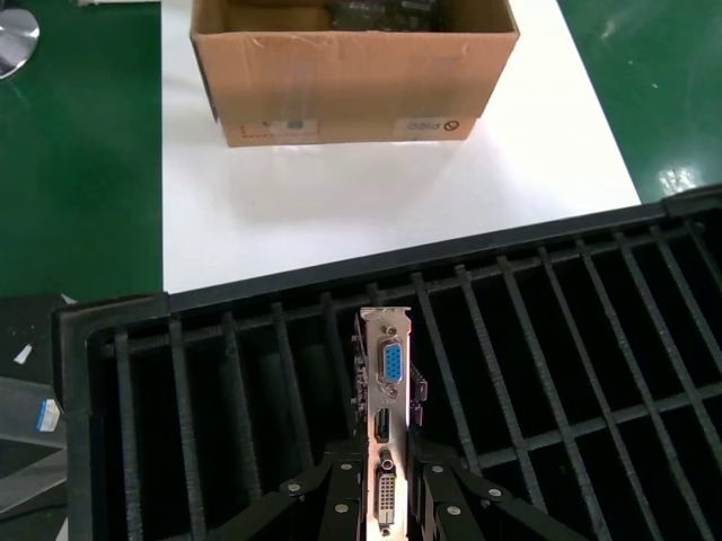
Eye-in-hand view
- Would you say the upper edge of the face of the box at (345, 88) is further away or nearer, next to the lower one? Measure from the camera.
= nearer
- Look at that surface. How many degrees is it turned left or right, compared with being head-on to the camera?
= right by 6°
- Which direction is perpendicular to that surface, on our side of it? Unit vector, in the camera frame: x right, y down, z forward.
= [0.09, 0.93, -0.37]
